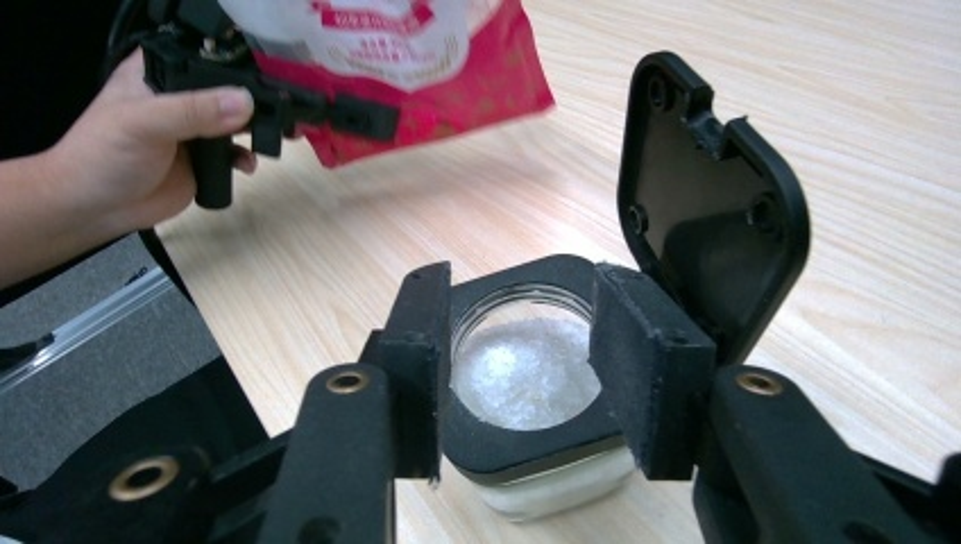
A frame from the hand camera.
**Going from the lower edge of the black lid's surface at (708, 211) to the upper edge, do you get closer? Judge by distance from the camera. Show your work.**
Normal (right, down, forward): [-0.96, 0.26, -0.01]
Result: yes

